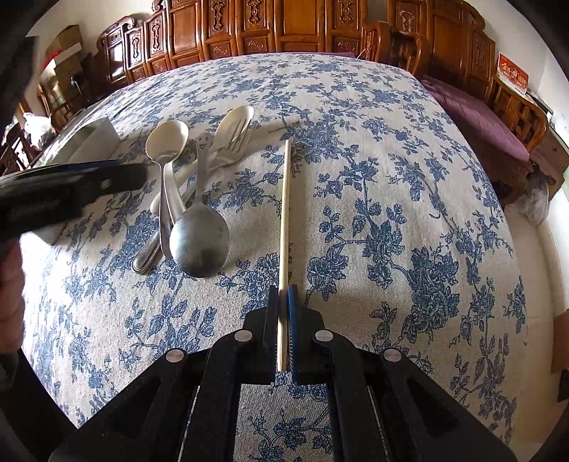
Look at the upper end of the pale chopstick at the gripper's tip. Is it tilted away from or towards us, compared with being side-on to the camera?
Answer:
Away from us.
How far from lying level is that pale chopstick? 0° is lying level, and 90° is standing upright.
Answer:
0 degrees.
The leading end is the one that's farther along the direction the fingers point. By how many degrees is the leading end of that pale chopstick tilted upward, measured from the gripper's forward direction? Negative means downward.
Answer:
45
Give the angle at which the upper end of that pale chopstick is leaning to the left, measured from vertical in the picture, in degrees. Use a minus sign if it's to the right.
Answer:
-1
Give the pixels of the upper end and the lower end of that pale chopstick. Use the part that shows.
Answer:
(286, 139) and (281, 371)
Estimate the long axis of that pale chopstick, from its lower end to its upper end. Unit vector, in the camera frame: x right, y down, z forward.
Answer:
[0.02, -0.84, 0.54]
